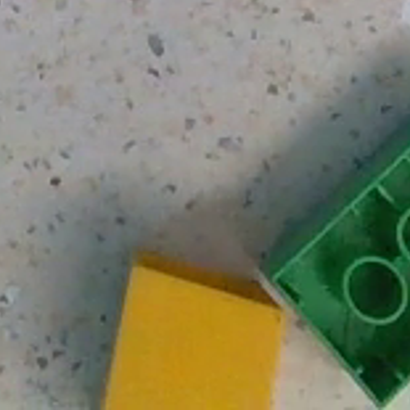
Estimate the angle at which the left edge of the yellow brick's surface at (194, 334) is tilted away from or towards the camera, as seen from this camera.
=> 2° towards.
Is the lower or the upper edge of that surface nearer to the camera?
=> Upper.
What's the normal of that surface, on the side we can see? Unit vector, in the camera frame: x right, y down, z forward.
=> (0.05, 0.12, -0.99)
